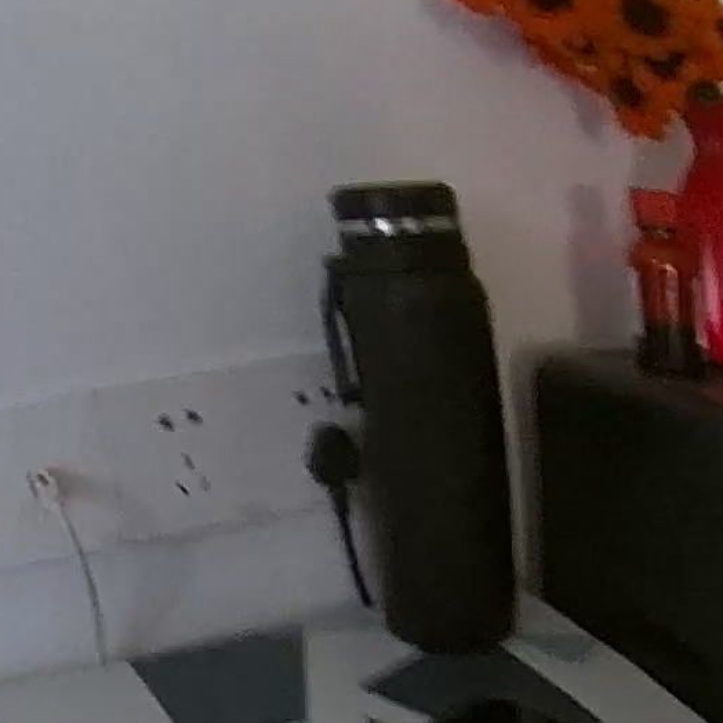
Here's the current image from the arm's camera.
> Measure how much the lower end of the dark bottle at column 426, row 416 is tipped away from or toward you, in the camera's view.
Away by 11°
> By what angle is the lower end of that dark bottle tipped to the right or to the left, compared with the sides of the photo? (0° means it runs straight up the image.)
Right by 8°
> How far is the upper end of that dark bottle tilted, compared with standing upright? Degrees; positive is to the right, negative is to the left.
-1
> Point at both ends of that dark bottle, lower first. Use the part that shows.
column 449, row 651 and column 379, row 185
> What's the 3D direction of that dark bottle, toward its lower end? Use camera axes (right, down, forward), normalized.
[0.13, 0.98, 0.12]
